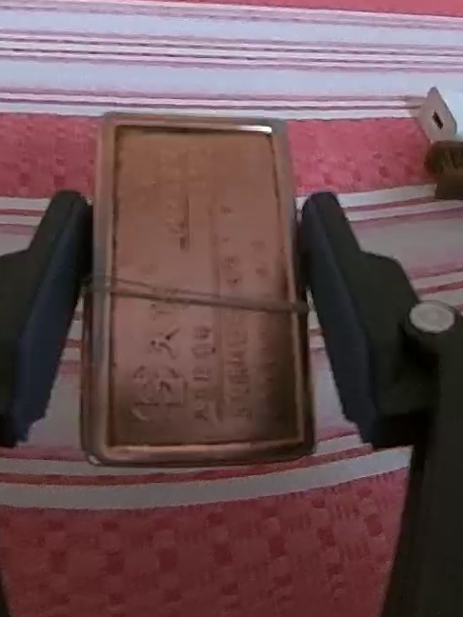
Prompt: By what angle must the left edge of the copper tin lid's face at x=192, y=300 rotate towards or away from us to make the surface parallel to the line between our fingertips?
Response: Turn it 3° away from us.

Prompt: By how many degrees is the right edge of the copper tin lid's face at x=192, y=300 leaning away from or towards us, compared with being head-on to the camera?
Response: 4° away.

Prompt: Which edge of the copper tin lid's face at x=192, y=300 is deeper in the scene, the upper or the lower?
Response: Upper.

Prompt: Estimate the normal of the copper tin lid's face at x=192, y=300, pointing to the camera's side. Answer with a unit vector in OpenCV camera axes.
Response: [0.13, -0.23, -0.96]

